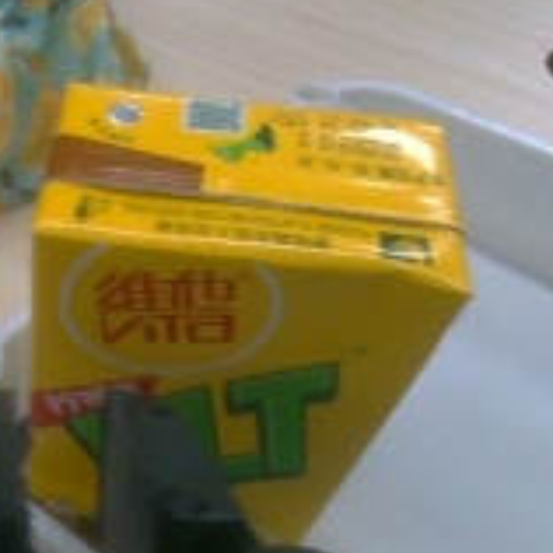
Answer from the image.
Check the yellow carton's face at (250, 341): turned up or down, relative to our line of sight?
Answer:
down
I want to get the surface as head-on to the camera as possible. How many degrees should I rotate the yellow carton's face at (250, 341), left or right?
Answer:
turn it 3° left
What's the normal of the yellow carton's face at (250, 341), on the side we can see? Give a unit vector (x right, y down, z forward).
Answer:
(0.06, 0.66, -0.75)
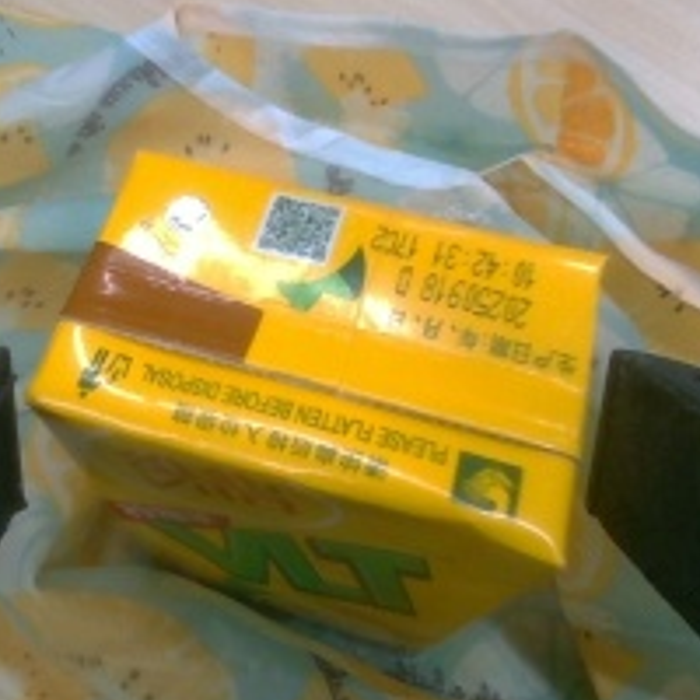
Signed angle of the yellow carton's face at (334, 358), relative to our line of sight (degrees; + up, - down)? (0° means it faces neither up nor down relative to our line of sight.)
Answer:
21
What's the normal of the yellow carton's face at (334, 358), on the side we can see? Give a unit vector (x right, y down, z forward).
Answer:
(0.06, -0.38, -0.92)
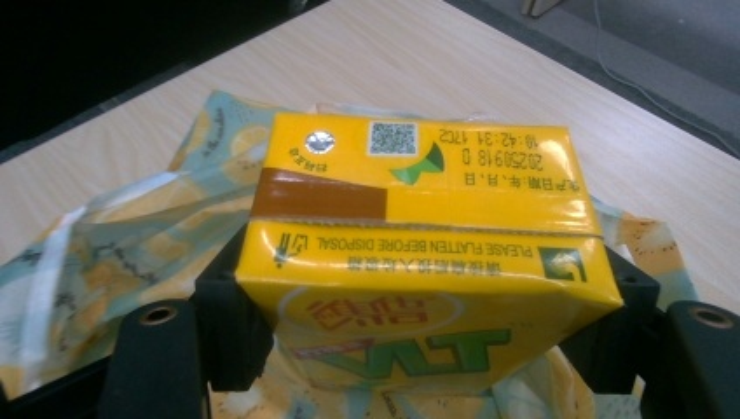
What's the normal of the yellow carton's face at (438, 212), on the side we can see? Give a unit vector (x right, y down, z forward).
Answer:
(0.01, -0.51, -0.86)
